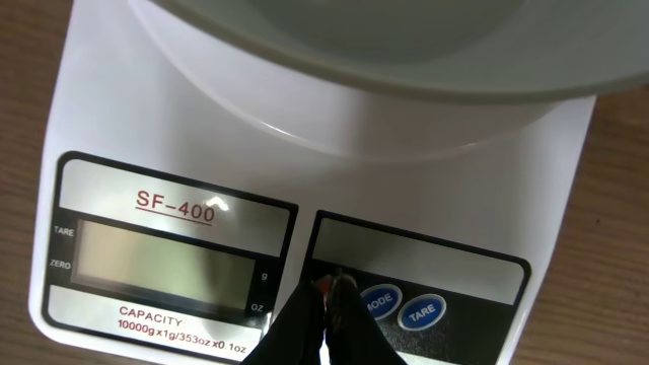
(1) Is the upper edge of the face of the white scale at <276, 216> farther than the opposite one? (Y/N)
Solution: N
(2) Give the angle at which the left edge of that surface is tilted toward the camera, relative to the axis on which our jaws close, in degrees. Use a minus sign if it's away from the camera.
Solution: 2
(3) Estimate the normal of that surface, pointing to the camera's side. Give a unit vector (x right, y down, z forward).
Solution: [0.02, 0.15, -0.99]
